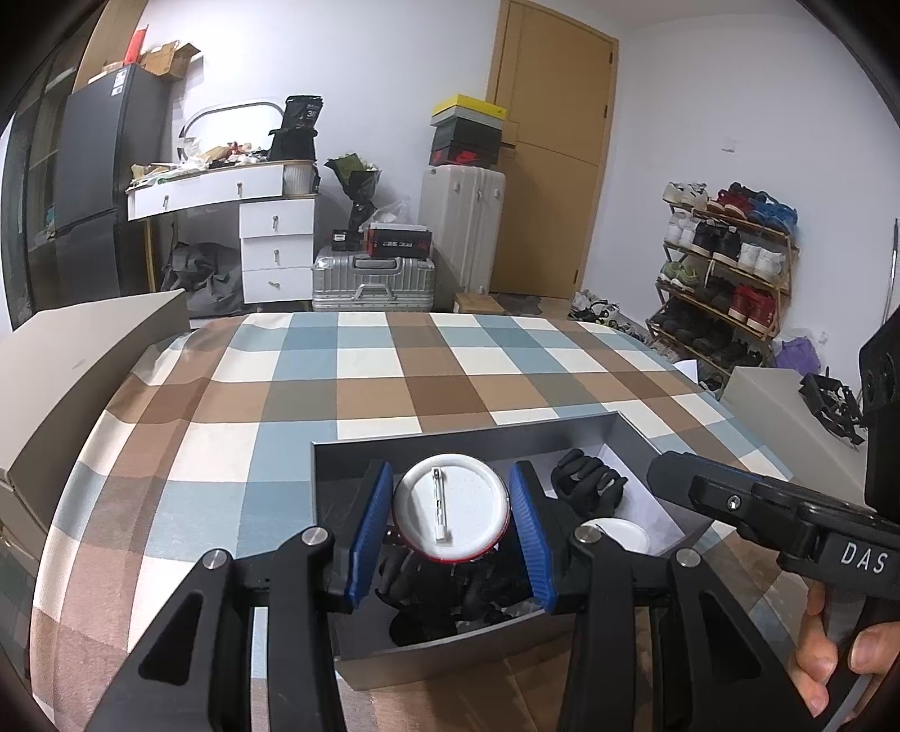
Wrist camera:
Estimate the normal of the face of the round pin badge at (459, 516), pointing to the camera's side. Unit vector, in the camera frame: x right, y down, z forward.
x=-0.09, y=-0.68, z=-0.72

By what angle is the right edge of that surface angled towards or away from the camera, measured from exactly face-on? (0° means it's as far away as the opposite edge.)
Towards by 4 degrees.

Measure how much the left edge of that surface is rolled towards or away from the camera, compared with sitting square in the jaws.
Away by 6 degrees.

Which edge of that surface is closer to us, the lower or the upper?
Lower.

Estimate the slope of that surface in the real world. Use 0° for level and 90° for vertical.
23 degrees.

